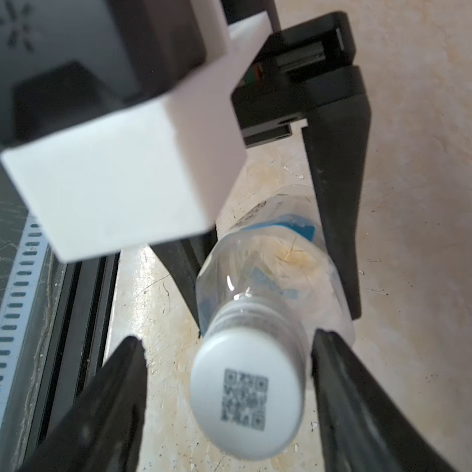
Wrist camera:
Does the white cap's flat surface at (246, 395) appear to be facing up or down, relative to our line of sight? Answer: down
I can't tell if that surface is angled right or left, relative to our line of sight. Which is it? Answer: left
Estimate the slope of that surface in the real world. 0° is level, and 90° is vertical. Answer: 25°
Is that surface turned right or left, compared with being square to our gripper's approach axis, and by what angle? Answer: left by 16°
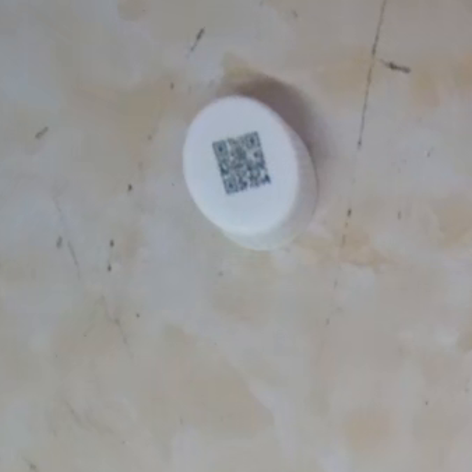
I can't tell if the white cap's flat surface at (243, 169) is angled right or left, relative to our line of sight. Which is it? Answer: left
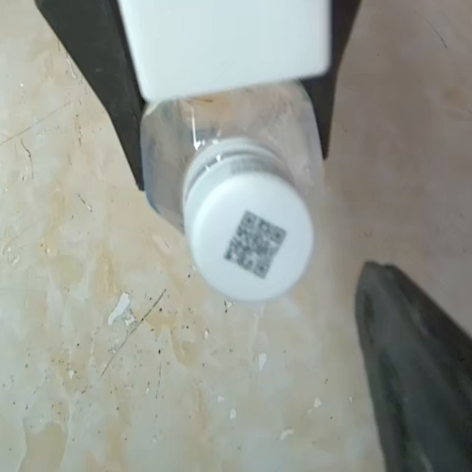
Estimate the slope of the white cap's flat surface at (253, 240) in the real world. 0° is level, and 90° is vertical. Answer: 29°
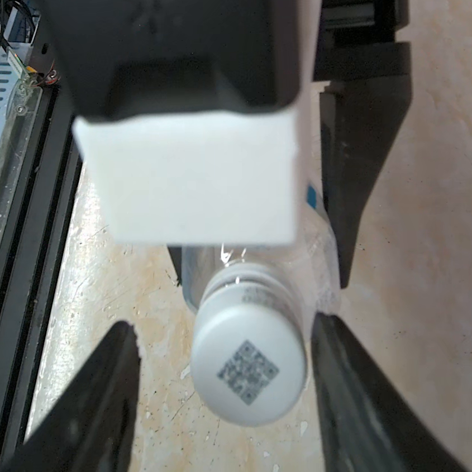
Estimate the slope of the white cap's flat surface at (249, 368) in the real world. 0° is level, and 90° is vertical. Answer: 32°
